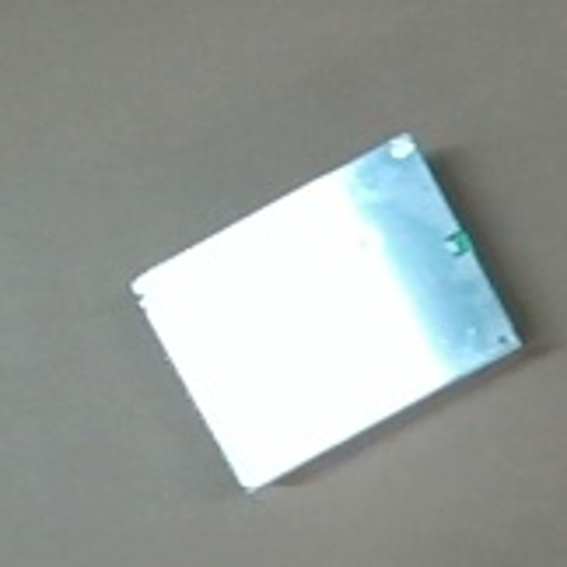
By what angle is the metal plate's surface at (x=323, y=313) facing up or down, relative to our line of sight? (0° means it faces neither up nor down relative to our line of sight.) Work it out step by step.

Normal (right, down, forward): (-0.23, -0.06, -0.97)
Result: Up by 2 degrees.

